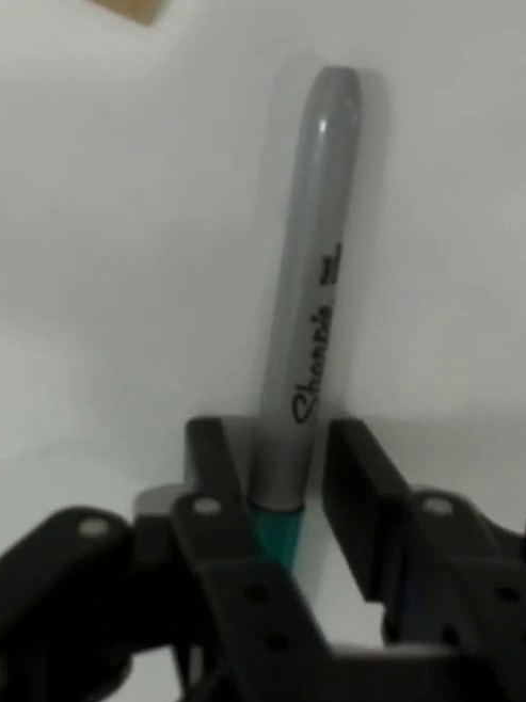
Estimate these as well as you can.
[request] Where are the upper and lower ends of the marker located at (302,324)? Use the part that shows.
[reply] (339,67) and (268,563)
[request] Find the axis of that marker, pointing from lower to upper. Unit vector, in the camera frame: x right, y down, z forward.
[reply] [0.12, -0.95, -0.29]
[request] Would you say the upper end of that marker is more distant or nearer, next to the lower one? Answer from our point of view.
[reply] Nearer
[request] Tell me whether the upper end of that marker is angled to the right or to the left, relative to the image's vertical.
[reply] Right
